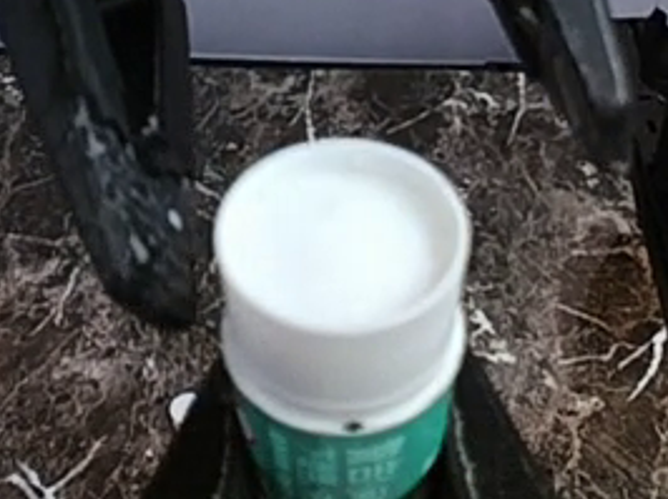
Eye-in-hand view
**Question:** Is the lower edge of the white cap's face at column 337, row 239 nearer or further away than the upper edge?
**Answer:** Nearer

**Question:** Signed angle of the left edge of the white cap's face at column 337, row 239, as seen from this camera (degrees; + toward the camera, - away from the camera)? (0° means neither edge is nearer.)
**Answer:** -1

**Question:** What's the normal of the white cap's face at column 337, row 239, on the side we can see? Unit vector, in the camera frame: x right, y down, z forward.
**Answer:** (-0.02, -0.51, -0.86)

